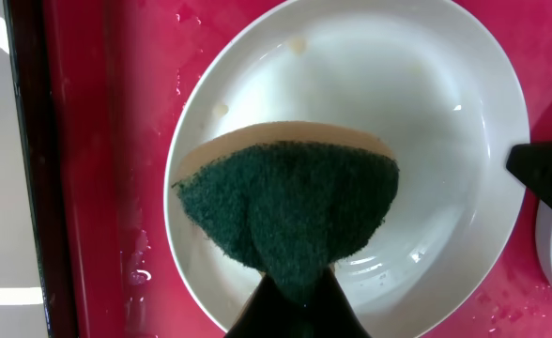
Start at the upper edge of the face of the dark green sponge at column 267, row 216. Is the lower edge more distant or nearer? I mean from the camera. more distant
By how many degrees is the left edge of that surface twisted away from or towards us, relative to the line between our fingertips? 4 deg away from us
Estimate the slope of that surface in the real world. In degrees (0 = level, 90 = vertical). 19 deg
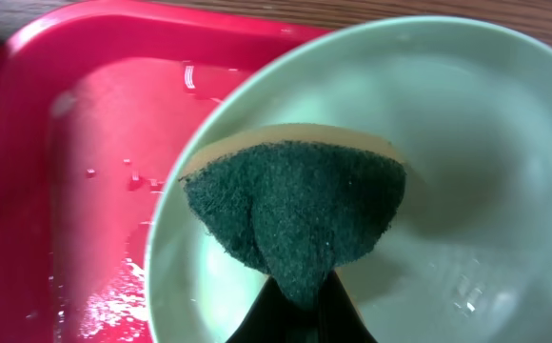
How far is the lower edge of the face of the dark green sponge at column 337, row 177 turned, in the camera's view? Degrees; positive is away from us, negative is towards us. 4
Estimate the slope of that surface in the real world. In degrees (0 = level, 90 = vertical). 9 deg
